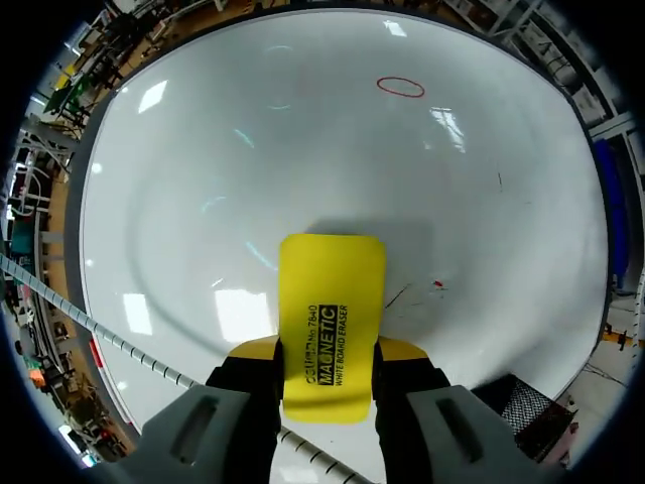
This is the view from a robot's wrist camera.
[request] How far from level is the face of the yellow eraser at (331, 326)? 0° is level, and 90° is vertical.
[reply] 3 deg
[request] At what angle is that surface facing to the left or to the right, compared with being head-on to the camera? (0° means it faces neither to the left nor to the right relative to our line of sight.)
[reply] Right by 2 deg
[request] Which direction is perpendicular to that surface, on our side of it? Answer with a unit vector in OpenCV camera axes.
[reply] x=-0.01, y=-0.10, z=-1.00
